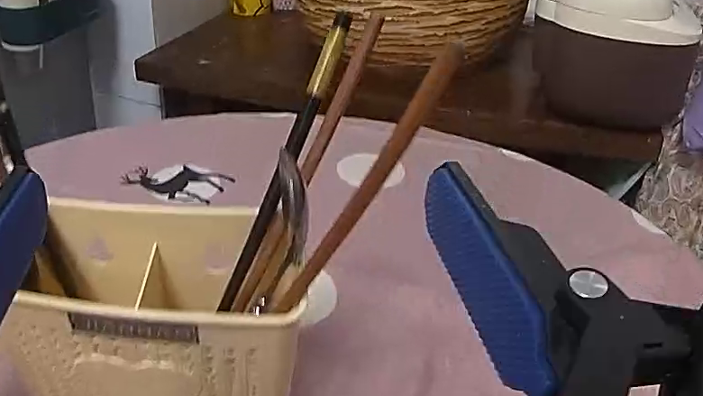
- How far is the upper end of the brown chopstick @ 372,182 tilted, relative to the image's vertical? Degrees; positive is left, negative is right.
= -34
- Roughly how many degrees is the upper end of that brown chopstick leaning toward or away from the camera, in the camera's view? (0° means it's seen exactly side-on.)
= 27 deg toward
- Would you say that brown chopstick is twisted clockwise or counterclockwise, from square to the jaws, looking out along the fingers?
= clockwise
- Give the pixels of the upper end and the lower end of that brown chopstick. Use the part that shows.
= 457,43 and 277,314
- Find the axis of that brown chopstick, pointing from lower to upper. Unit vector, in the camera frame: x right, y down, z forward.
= (0.49, -0.75, -0.45)
